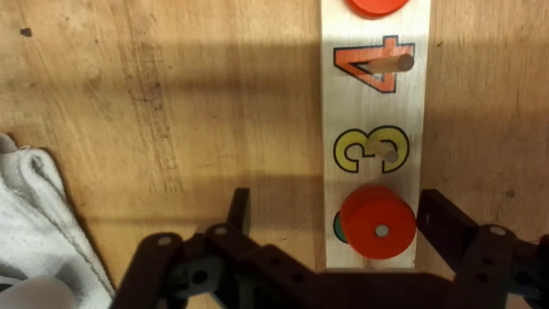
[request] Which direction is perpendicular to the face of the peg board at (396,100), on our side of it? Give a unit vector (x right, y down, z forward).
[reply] x=-0.08, y=0.26, z=-0.96
